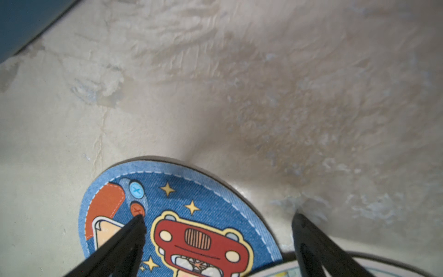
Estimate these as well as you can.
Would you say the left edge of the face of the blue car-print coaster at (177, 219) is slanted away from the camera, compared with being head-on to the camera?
Yes.

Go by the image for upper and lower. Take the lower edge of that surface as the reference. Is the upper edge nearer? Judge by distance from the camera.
Yes.

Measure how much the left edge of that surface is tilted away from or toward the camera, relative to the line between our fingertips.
Away from the camera by 12 degrees.

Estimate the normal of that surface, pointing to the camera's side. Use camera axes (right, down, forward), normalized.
x=-0.21, y=0.27, z=-0.94

